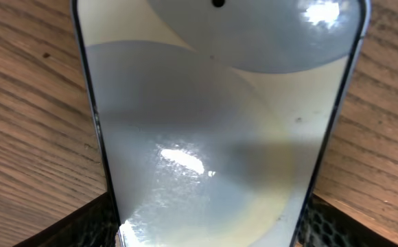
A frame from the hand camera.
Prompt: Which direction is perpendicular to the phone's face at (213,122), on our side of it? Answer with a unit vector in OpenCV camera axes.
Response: (-0.06, 0.44, -0.90)

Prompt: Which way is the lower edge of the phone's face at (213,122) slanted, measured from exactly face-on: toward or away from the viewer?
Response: away from the viewer

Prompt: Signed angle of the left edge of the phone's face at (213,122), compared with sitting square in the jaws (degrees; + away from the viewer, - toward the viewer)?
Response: 1

